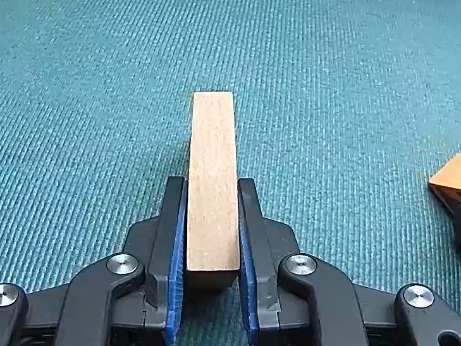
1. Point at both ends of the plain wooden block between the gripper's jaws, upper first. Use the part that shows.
[213, 92] and [212, 288]
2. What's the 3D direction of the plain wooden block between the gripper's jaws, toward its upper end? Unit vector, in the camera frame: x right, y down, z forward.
x=-0.02, y=-0.89, z=0.46
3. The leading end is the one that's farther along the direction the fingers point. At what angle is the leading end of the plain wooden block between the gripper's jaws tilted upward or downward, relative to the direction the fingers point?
Upward by 35 degrees
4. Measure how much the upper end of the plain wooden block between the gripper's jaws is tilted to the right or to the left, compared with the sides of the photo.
0 degrees
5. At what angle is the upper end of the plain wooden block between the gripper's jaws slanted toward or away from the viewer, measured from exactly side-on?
Away from the viewer by 27 degrees
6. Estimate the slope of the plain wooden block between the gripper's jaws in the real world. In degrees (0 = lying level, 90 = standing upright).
1 degree
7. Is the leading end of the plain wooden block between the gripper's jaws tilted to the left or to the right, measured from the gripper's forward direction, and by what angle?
To the right by 1 degree
